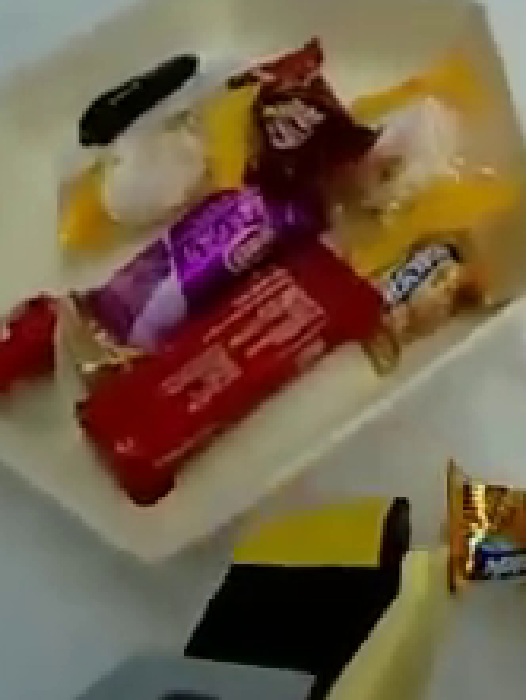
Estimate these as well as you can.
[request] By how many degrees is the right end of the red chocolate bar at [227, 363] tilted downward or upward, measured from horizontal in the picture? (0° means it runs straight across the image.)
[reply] 36° upward
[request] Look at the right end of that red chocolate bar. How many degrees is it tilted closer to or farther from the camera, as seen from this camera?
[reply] 2° farther from the camera
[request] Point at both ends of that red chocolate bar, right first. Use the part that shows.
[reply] [357, 268] and [99, 458]
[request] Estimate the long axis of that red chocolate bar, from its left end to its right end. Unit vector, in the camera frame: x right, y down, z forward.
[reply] x=0.80, y=-0.59, z=0.08
